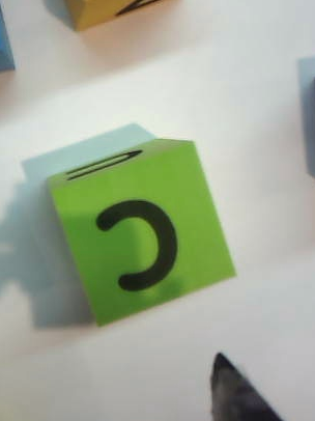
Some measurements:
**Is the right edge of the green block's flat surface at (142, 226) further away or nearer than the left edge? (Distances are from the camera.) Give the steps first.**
Normal (right, down, forward): [0.23, 0.15, -0.96]
Result: further away

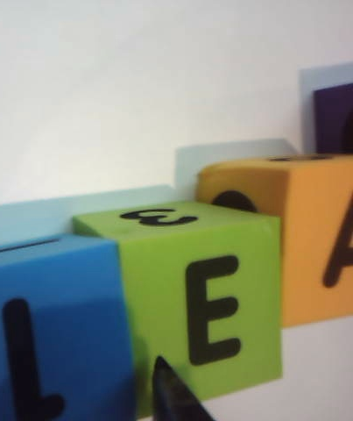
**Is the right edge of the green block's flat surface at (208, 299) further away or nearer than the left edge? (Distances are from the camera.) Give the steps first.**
Normal (right, down, forward): [0.46, 0.13, -0.88]
Result: further away

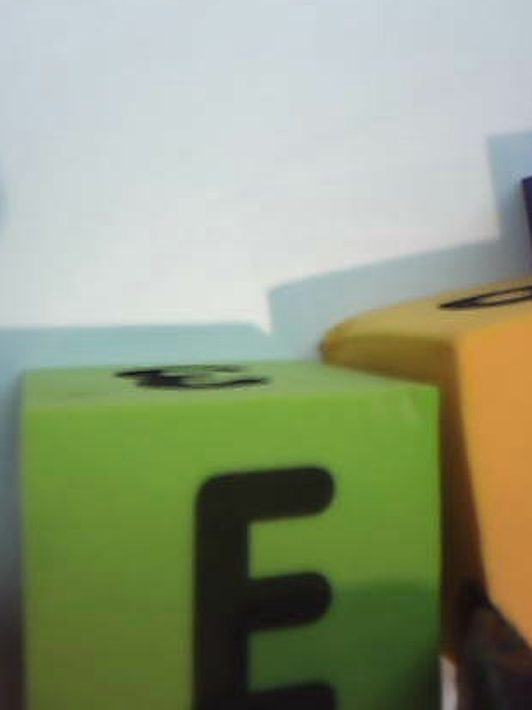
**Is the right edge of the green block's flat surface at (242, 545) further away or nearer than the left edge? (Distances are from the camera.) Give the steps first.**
Normal (right, down, forward): [0.29, 0.06, -0.96]
Result: further away

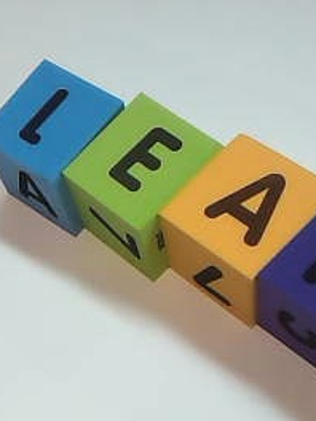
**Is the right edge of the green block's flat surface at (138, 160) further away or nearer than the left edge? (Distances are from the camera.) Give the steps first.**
Normal (right, down, forward): [-0.13, -0.51, -0.85]
Result: nearer

